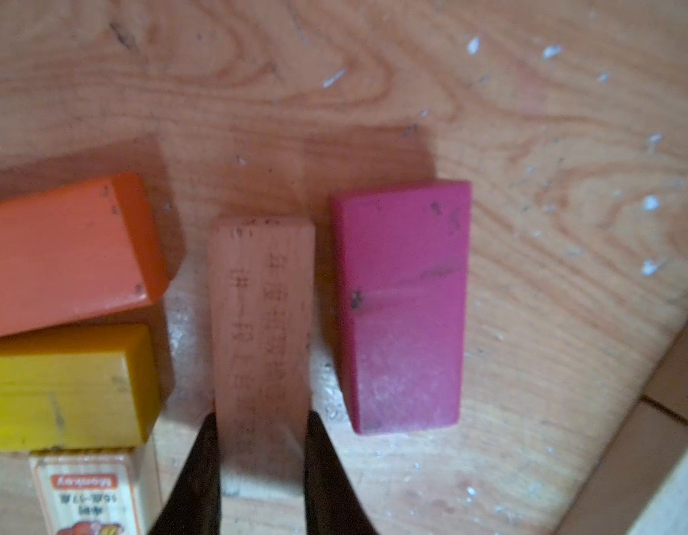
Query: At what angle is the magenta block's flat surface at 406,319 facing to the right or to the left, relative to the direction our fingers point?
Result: Left by 1°.
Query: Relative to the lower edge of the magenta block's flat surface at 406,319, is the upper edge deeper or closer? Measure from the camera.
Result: Closer.
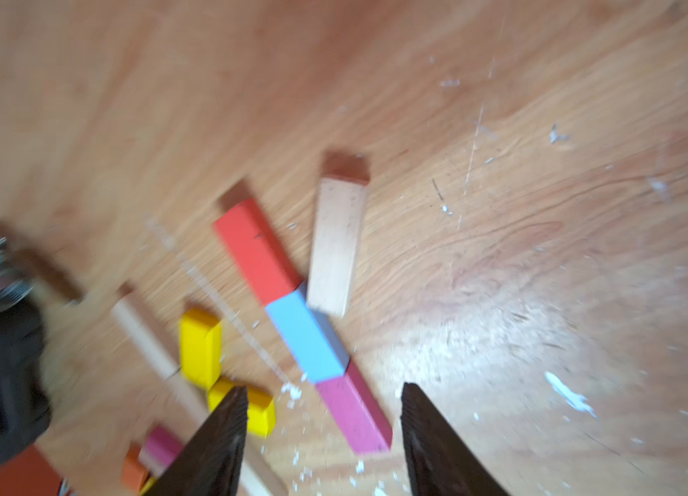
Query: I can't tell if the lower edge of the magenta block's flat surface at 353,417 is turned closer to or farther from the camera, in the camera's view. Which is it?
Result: Farther.
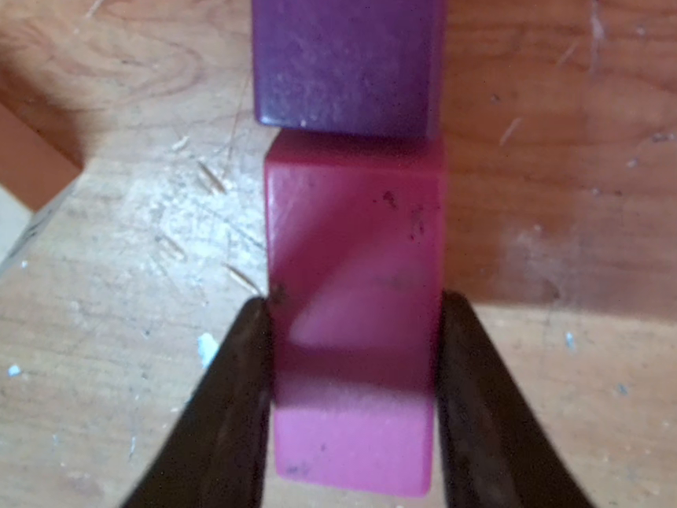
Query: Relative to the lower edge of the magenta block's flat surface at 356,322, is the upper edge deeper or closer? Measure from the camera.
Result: Closer.
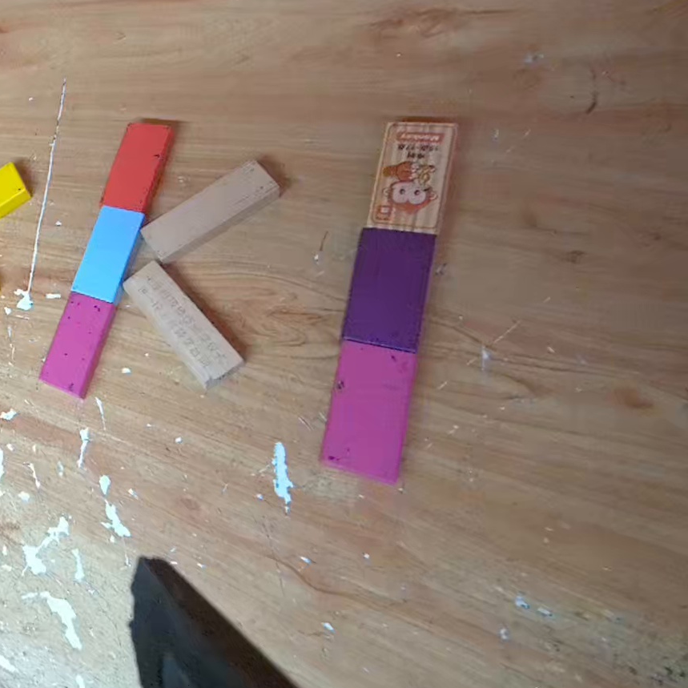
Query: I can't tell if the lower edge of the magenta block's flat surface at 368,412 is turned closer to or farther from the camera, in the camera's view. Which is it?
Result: Closer.
